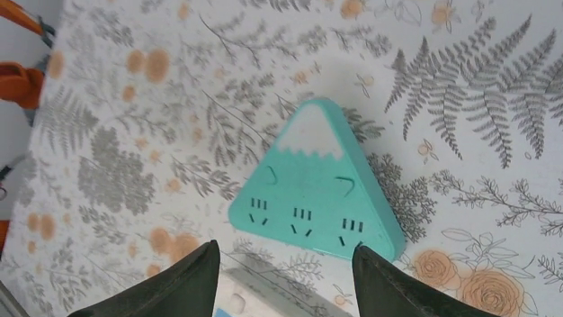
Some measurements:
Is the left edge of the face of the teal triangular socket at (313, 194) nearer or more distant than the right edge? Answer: more distant
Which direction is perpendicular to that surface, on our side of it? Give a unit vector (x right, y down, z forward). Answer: [-0.53, 0.07, -0.85]
